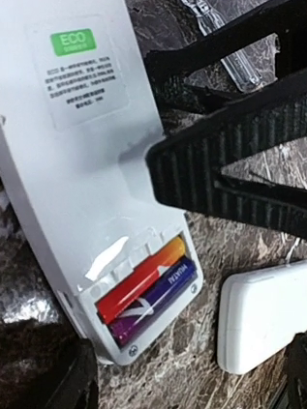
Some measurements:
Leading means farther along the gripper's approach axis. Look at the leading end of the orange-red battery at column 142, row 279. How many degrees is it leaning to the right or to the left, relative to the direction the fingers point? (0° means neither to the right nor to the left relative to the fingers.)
right by 34 degrees
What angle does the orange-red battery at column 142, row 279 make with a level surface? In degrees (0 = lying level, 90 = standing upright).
1 degree
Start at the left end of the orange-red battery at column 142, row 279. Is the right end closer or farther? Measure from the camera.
farther
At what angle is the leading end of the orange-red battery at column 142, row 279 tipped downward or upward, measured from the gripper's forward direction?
up by 3 degrees
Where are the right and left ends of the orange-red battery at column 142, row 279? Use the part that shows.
column 184, row 241 and column 99, row 316
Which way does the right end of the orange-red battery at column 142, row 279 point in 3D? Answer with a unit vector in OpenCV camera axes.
[0.62, -0.44, 0.65]
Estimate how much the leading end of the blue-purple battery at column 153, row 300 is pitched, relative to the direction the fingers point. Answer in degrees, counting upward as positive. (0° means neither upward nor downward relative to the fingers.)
5
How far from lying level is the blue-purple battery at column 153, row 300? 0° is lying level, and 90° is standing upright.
0 degrees
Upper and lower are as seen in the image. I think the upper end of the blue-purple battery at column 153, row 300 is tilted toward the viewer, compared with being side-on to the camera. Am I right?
no
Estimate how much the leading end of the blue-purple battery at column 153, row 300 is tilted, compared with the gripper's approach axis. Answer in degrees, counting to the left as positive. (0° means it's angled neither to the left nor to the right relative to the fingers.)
-34
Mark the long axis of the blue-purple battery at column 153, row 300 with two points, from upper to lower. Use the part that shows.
column 191, row 261 and column 113, row 339
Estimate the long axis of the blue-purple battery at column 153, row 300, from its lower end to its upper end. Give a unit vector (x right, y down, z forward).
[0.62, -0.46, 0.63]
